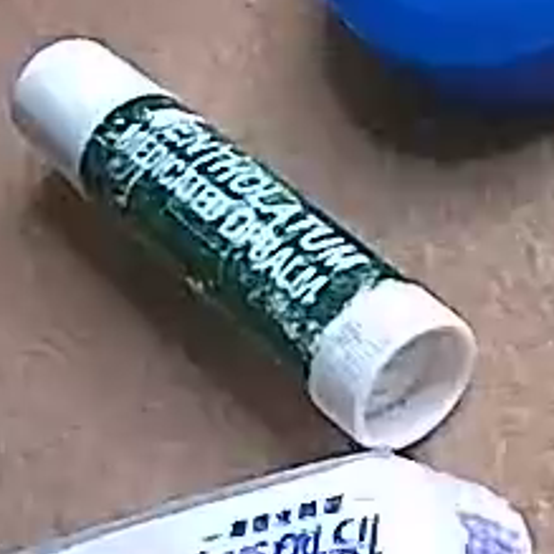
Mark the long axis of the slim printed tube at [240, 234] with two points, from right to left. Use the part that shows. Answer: [448, 414] and [30, 57]
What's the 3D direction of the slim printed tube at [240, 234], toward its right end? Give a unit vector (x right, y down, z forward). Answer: [0.58, 0.51, -0.63]
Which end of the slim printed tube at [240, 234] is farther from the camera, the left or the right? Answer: the left end
